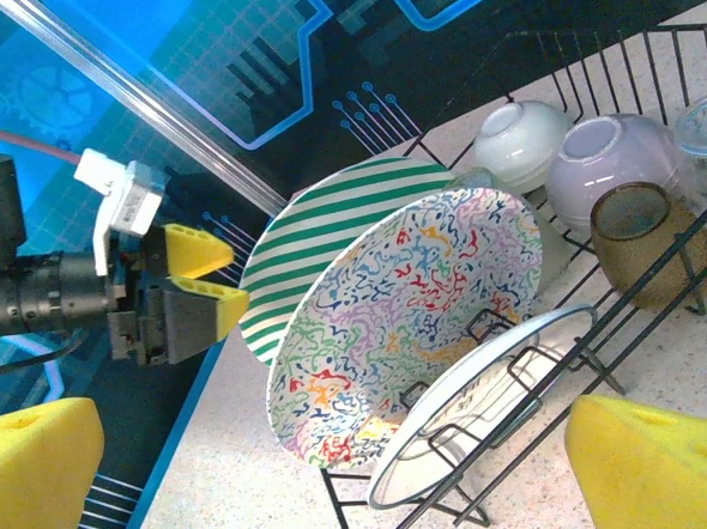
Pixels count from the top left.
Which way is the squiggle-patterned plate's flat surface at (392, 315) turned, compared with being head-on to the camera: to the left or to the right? right
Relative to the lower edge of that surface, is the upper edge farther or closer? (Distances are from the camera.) closer
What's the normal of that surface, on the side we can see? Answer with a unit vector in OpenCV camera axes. (0.54, 0.47, -0.70)
